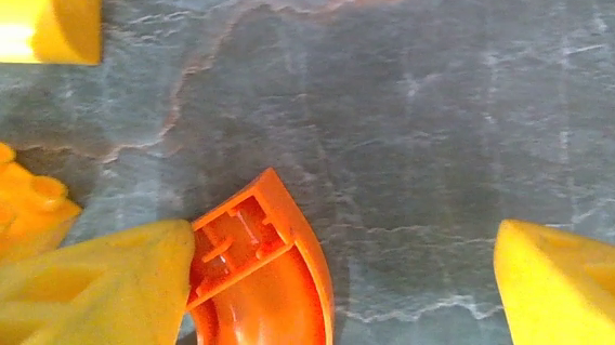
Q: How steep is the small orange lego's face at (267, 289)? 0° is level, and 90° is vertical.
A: 11 degrees
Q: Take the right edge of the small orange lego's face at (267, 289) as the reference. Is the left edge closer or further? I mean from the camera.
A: Further
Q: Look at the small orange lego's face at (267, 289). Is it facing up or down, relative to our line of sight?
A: Down
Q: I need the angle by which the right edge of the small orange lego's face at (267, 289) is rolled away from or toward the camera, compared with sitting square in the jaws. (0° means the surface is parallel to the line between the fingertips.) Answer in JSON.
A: {"direction": "toward", "degrees": 2}
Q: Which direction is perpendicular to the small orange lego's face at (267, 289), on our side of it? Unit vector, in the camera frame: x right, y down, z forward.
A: (-0.11, 0.43, -0.90)
